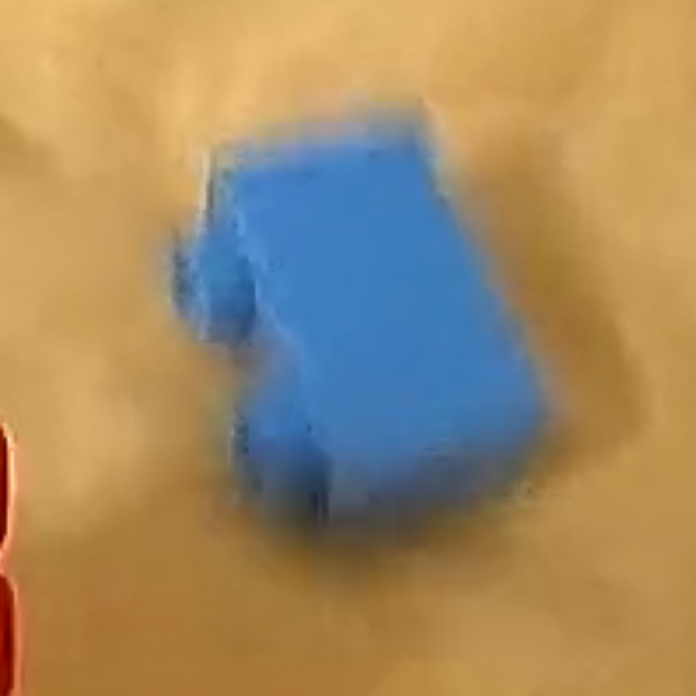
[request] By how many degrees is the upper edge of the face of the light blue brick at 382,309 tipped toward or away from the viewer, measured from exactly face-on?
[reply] Away from the viewer by 28°
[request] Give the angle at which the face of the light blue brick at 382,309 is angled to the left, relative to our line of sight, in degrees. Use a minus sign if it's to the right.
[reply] -7
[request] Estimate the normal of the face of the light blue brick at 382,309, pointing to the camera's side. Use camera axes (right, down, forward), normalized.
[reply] x=0.09, y=-0.46, z=-0.89
